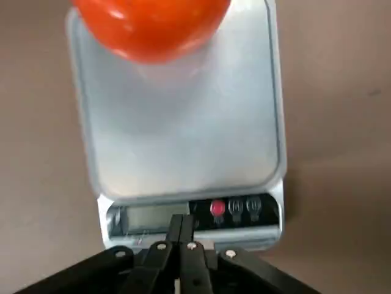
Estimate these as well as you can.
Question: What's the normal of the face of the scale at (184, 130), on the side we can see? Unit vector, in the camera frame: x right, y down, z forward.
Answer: [-0.01, 0.09, -1.00]

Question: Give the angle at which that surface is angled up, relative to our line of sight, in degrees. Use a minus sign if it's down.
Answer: -1

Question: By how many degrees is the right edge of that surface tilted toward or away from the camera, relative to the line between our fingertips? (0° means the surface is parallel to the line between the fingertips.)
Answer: away from the camera by 1 deg

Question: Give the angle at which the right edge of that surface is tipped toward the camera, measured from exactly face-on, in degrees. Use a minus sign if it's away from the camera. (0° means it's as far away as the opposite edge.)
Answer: 3

